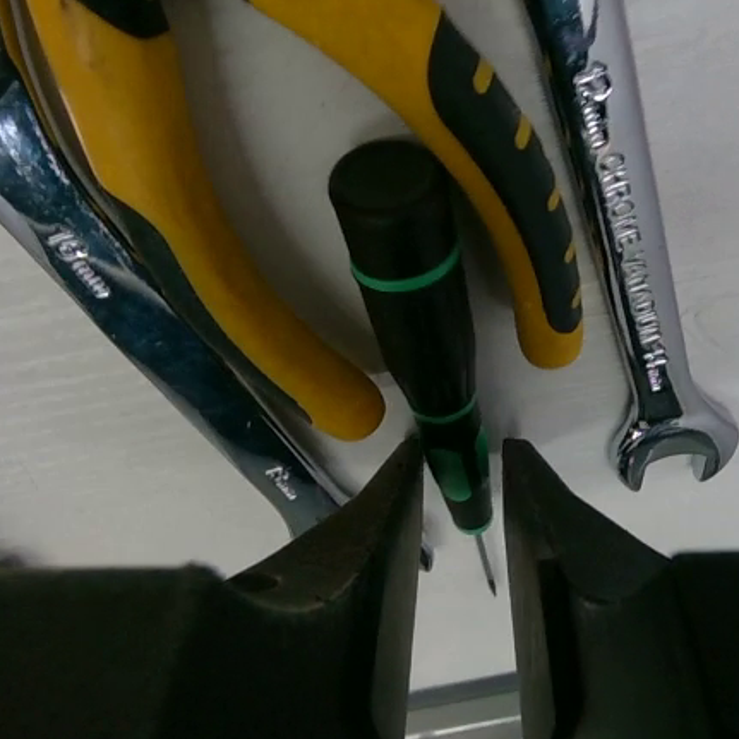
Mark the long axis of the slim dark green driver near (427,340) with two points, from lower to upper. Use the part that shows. (476,538) and (378,140)
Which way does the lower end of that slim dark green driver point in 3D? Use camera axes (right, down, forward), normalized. (0.23, 0.63, 0.74)
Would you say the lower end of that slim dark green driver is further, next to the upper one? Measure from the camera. Yes.
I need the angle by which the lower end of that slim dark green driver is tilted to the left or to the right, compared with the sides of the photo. 14 degrees right.
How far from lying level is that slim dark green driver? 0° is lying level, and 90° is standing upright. 3 degrees.
